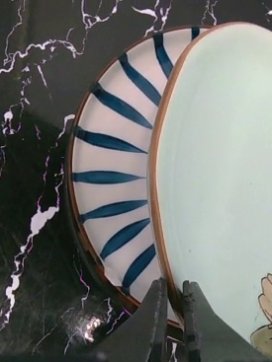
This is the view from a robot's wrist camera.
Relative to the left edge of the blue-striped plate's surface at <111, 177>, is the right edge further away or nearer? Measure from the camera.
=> Further away
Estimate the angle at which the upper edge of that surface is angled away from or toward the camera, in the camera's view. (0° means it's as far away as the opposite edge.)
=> Away from the camera by 11 degrees
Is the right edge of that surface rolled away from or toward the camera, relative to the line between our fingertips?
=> Away from the camera
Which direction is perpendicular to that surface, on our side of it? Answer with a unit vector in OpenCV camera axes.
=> [0.37, -0.17, -0.91]
